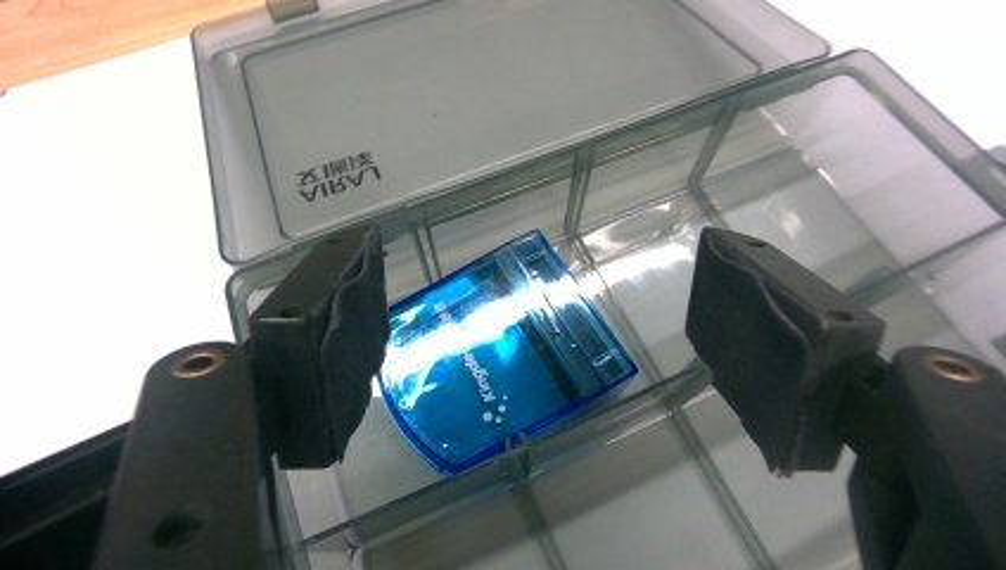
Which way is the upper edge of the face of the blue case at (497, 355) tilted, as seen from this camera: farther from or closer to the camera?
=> Farther from the camera
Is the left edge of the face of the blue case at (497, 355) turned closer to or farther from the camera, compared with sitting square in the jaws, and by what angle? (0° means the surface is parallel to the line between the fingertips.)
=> 1 degree closer to the camera
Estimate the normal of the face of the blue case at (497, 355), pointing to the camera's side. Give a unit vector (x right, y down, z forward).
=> [0.01, -0.44, -0.90]
